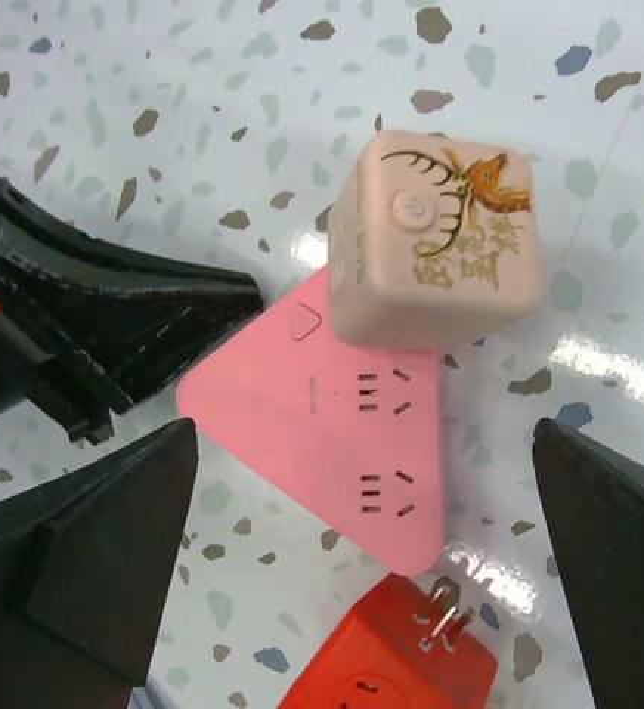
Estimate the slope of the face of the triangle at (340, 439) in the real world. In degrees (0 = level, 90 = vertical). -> 10°
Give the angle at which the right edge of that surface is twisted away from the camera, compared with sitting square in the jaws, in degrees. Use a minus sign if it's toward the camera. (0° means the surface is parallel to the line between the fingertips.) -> -11
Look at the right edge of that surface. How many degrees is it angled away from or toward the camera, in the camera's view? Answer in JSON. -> {"direction": "toward", "degrees": 13}
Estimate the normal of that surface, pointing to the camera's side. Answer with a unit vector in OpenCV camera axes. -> (-0.26, -0.07, -0.96)
